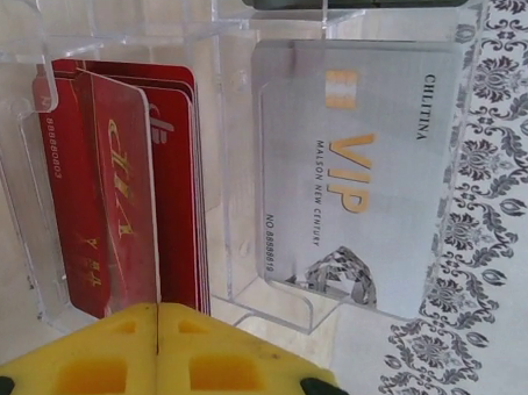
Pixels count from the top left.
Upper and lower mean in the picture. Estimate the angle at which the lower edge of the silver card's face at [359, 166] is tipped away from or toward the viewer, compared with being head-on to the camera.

26° away from the viewer

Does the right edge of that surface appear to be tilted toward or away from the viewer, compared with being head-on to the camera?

toward the viewer

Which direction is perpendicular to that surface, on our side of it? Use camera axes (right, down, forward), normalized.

[-0.30, 0.49, -0.82]

